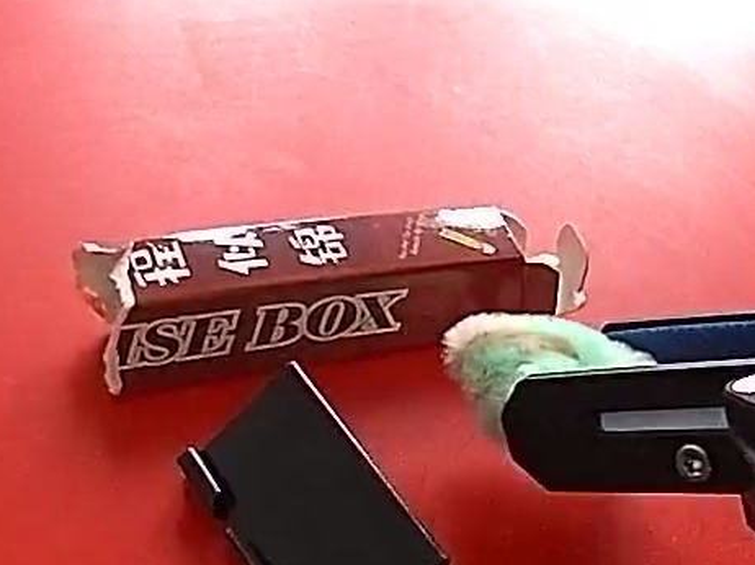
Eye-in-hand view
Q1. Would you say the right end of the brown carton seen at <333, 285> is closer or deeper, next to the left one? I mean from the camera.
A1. Deeper

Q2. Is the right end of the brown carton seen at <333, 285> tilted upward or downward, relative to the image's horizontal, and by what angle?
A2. 8 deg upward

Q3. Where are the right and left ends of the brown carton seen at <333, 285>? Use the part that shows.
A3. <587, 254> and <81, 327>

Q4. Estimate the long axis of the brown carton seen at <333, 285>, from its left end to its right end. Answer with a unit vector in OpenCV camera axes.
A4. (0.93, -0.13, 0.35)

